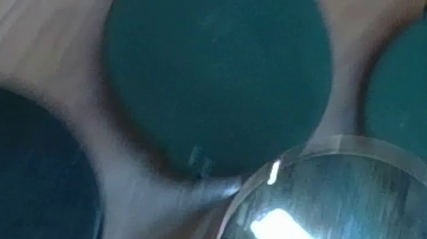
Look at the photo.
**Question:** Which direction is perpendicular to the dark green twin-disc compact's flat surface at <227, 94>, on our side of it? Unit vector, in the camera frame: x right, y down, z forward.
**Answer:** [0.09, -0.21, -0.97]

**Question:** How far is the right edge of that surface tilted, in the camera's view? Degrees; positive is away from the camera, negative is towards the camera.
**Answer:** 6

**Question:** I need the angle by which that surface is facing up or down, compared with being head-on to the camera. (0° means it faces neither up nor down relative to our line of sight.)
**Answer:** 14 degrees up

